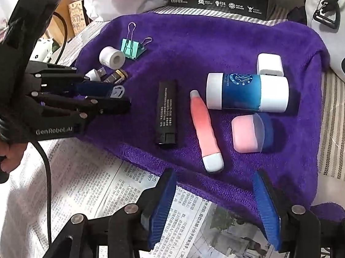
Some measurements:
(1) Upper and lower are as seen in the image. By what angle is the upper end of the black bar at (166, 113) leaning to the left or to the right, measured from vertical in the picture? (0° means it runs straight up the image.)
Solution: 4° right.
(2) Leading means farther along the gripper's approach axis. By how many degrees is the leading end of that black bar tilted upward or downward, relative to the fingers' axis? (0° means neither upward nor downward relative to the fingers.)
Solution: 46° up.
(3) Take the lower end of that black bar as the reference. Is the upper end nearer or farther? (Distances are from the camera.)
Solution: Farther.
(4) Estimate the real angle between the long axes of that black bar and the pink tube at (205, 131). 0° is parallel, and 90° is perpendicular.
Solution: 12°.
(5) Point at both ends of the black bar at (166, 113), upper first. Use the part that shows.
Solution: (169, 80) and (164, 147)
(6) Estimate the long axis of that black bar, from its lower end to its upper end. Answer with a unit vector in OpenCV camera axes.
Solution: (0.03, -0.88, 0.47)
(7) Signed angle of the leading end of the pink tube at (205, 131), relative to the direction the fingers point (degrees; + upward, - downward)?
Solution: 44
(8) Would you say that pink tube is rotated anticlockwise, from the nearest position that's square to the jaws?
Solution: Yes.
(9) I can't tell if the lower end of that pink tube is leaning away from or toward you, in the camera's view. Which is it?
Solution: Toward.
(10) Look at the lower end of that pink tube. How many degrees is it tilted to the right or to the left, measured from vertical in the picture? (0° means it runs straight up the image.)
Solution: 17° right.
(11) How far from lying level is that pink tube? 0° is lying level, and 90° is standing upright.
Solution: 0°.
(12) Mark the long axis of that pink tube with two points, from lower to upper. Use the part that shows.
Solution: (217, 171) and (193, 90)
